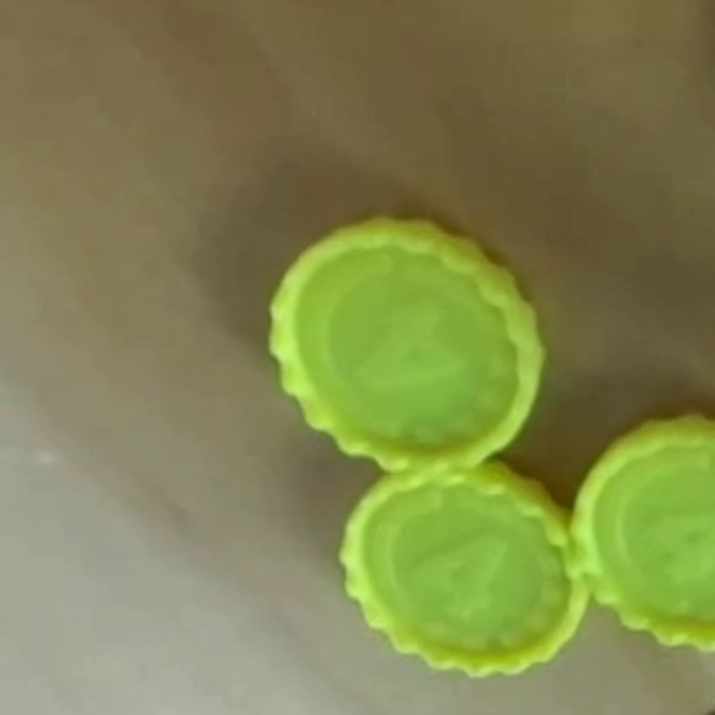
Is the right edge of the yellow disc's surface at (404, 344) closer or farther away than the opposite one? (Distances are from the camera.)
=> Closer.
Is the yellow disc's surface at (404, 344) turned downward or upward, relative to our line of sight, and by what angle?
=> 27° down.
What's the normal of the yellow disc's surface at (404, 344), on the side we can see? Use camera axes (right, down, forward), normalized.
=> (-0.35, 0.43, -0.83)
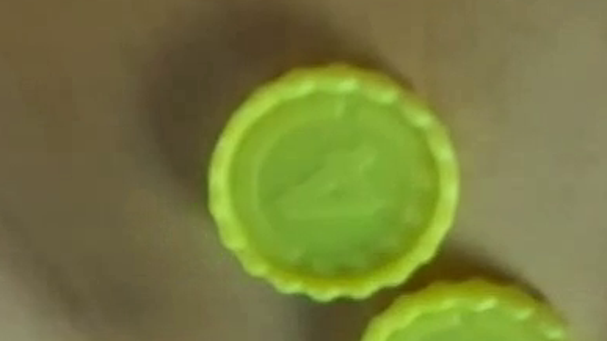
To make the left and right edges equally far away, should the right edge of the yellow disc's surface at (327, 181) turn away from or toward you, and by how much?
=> Turn it 4° away from me.
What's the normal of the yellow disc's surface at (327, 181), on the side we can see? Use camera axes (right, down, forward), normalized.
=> (-0.08, 0.42, -0.91)
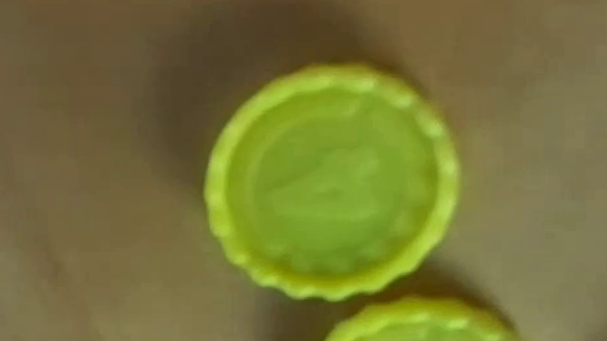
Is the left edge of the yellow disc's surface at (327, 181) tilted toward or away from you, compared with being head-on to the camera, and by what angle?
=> 5° away.
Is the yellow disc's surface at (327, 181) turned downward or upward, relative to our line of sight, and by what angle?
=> 21° down.
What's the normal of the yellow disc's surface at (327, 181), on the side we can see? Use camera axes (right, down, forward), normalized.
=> (-0.10, 0.34, -0.93)
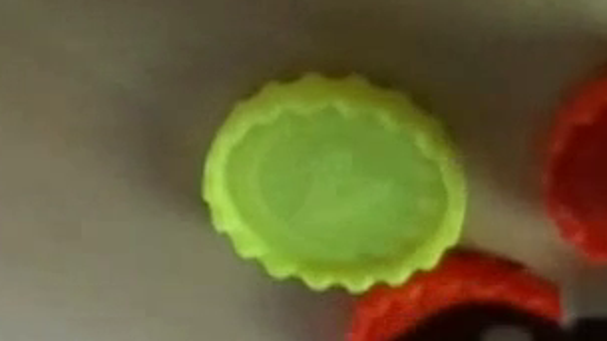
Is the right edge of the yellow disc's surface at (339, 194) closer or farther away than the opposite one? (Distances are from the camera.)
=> Closer.
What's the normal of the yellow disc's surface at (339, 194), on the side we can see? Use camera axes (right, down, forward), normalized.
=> (-0.14, 0.68, -0.72)
